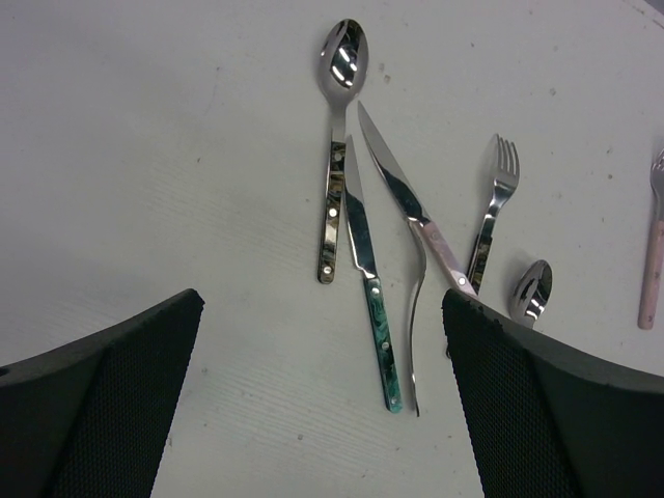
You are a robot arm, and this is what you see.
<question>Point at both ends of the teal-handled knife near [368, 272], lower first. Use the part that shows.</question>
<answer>[396, 412] and [341, 138]</answer>
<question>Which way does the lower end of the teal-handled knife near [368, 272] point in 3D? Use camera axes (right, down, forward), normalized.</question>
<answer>[0.20, 0.98, -0.04]</answer>
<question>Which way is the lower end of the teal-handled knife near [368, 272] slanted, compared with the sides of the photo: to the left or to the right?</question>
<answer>Right</answer>
